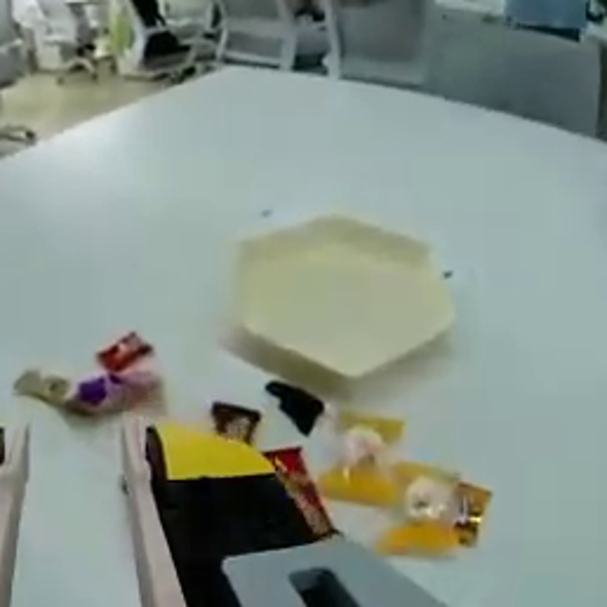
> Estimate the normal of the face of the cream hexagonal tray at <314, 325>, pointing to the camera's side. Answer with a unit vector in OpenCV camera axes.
x=-0.03, y=-0.77, z=-0.63
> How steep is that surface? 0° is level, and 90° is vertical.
5 degrees.
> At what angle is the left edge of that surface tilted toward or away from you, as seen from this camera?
Away from me by 1 degree.
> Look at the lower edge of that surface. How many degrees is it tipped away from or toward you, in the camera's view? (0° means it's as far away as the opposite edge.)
Toward me by 48 degrees.
